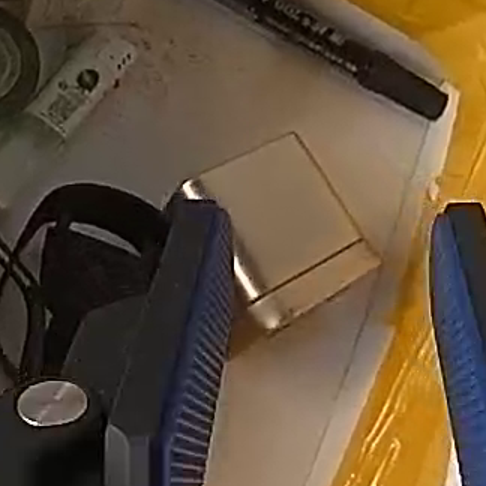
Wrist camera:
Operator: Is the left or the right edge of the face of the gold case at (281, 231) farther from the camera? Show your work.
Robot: Normal (right, down, forward): (0.34, -0.32, -0.89)
Result: Right.
